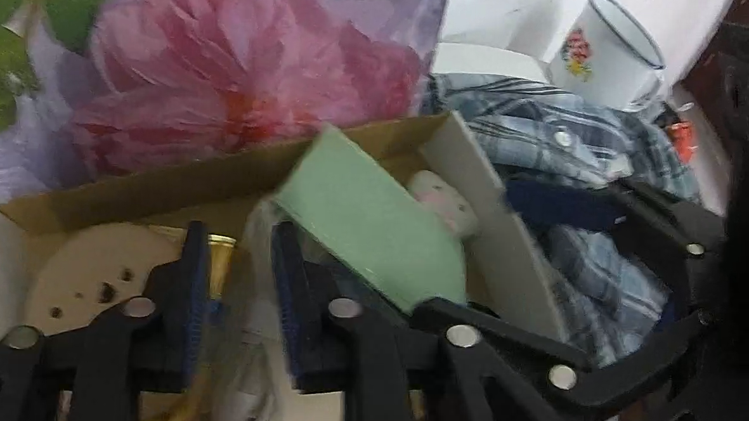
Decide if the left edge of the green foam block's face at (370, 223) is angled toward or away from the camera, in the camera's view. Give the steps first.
Normal (right, down, forward): x=0.59, y=-0.60, z=-0.54
Result: Toward.
